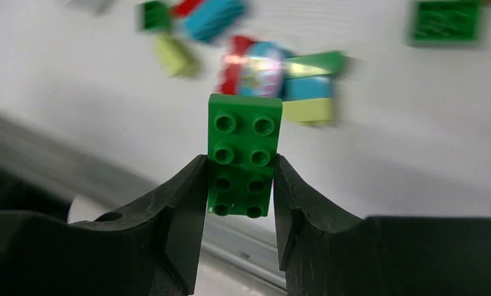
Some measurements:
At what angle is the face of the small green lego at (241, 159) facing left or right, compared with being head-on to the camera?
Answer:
4 degrees left
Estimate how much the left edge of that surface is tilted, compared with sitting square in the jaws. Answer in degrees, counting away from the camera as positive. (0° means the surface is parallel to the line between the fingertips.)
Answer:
1
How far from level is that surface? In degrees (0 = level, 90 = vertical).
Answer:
27 degrees
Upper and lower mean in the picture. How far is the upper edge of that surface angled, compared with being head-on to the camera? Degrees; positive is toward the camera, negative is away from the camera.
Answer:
29
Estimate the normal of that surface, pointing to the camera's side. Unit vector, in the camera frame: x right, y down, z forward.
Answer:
x=-0.04, y=0.45, z=-0.89
